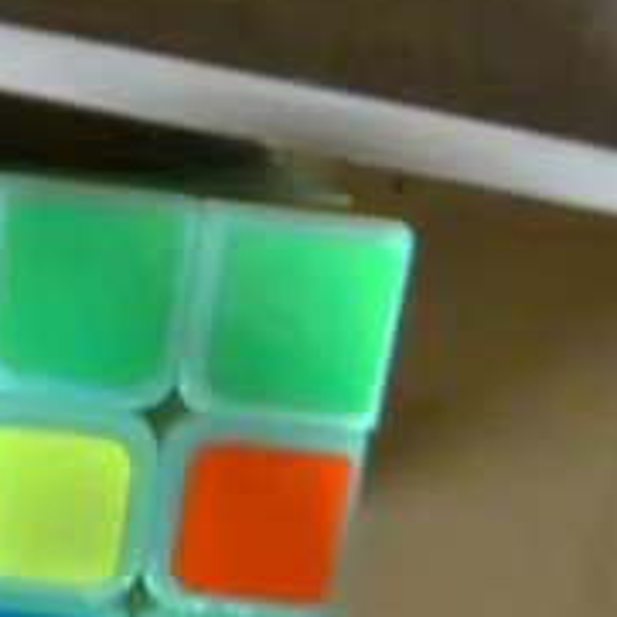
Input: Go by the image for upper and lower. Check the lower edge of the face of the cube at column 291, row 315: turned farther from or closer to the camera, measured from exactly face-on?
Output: farther
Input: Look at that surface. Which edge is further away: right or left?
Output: right
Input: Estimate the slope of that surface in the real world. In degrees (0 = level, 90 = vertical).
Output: 2 deg
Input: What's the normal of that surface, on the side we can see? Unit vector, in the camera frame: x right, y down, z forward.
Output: [0.18, 0.20, -0.96]
